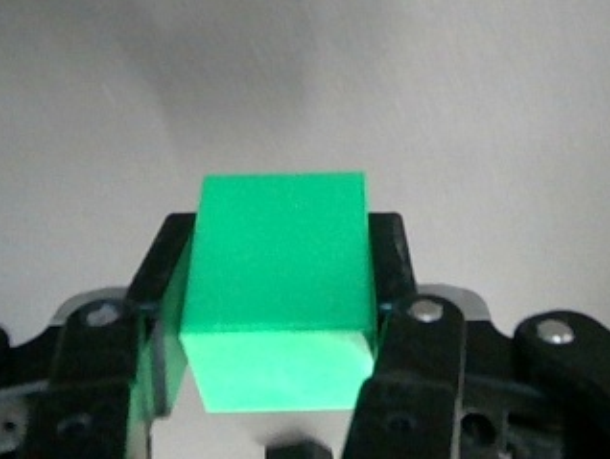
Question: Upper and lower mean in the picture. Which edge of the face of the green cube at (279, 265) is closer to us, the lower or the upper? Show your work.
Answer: Normal (right, down, forward): x=-0.04, y=-0.58, z=-0.81
Result: lower

